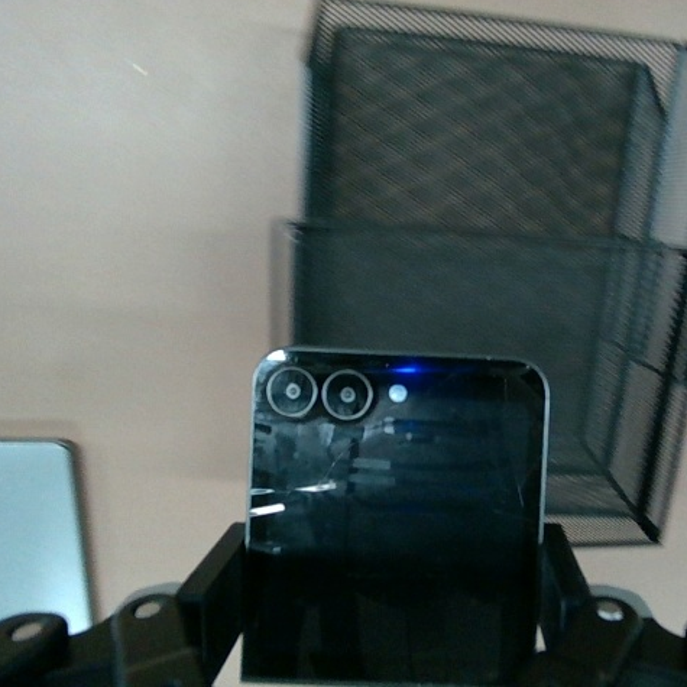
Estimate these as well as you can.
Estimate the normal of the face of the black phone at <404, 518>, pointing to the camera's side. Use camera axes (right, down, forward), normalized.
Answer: x=-0.18, y=-0.01, z=-0.98
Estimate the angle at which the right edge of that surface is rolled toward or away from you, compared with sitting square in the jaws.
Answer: toward by 1°
